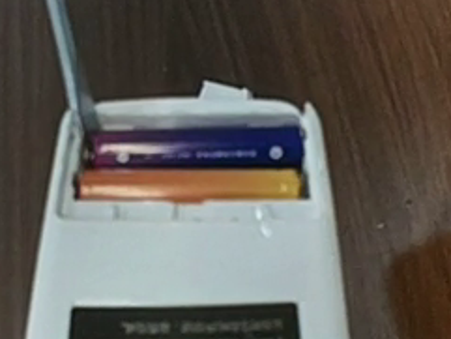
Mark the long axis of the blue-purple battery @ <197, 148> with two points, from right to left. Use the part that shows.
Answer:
<302, 146> and <92, 151>
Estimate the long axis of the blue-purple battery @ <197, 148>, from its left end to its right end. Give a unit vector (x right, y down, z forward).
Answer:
[1.00, -0.03, 0.03]
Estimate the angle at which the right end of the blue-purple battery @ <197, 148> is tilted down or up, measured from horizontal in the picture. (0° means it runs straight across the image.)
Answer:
up by 2 deg
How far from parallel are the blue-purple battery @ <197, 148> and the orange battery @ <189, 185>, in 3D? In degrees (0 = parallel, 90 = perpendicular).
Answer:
2 deg
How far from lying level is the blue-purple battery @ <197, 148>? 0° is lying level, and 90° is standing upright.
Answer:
40 deg
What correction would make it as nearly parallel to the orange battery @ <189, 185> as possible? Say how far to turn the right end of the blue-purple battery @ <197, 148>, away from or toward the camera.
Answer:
turn it away from the camera by 1 deg
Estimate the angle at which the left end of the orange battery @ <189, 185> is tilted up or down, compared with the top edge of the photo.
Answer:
0 deg
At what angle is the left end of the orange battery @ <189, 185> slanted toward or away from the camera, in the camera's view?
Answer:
0 deg
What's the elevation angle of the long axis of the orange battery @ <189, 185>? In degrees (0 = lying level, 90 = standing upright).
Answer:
41 deg
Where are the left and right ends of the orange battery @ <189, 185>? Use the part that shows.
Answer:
<77, 184> and <300, 186>
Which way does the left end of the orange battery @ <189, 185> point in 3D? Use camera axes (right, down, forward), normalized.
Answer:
[-1.00, -0.01, -0.05]
